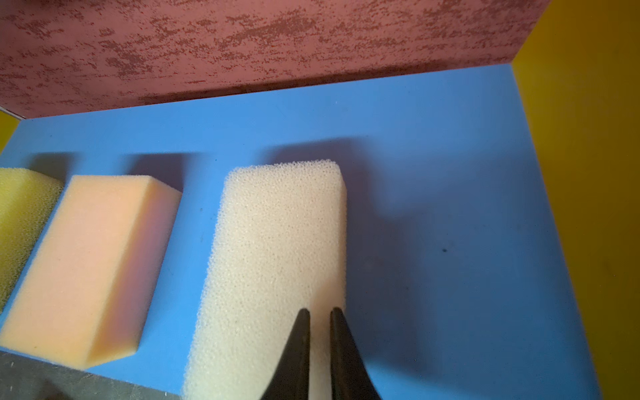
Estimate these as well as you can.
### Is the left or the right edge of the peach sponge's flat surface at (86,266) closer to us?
right

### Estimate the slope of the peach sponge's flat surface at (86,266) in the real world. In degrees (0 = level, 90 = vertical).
1°

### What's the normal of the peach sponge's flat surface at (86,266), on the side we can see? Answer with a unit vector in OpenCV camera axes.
x=-0.19, y=-0.32, z=-0.93

